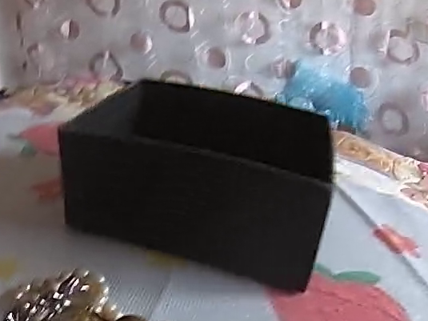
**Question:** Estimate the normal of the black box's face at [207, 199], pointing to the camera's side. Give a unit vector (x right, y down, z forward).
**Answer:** (-0.21, 0.34, -0.92)

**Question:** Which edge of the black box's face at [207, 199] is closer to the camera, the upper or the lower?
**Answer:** the upper edge

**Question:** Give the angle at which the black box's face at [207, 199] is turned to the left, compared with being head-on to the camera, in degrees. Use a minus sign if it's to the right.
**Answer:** 14

